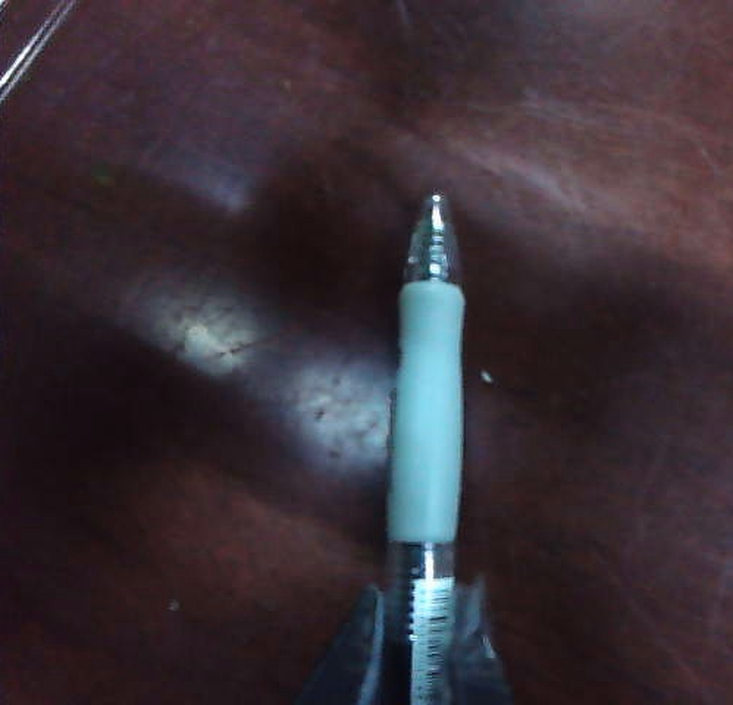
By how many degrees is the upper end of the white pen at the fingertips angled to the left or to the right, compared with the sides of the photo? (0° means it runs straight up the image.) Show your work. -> Ends: upper 434,194; lower 416,704
Result: to the right by 2 deg
